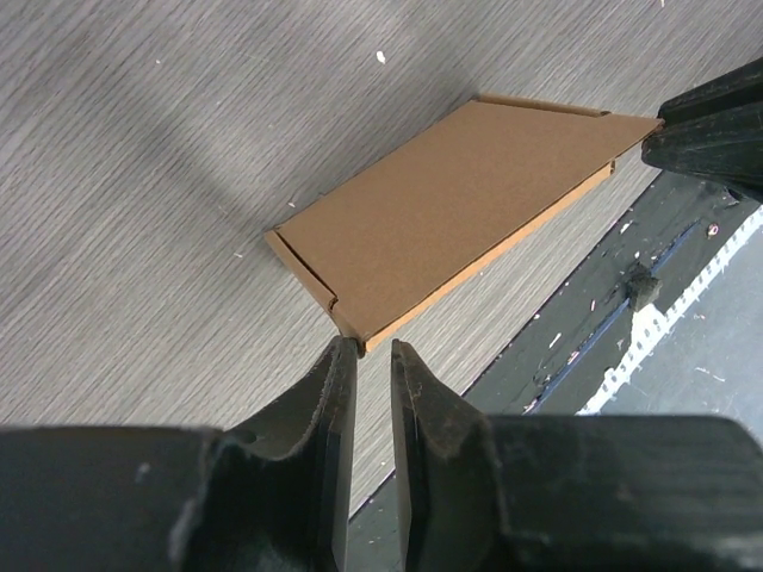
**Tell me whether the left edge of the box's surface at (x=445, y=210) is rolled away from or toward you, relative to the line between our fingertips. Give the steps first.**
Normal (right, down, forward): x=-0.38, y=-0.72, z=-0.58
Line between the fingertips: x=1.00, y=0.00, z=0.01
Result: away

